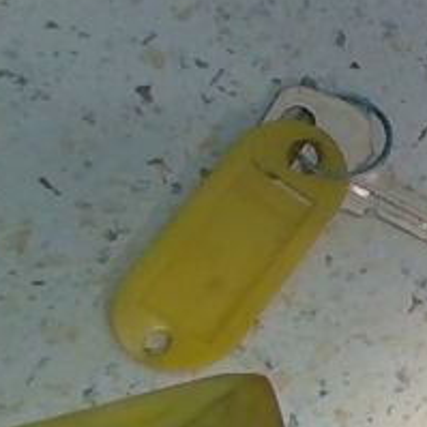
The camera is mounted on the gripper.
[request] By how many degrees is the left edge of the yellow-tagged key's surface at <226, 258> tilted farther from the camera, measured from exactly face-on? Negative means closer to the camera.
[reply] -8
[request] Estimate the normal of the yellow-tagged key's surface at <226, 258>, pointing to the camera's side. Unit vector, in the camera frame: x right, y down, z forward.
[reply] [0.12, -0.03, -0.99]
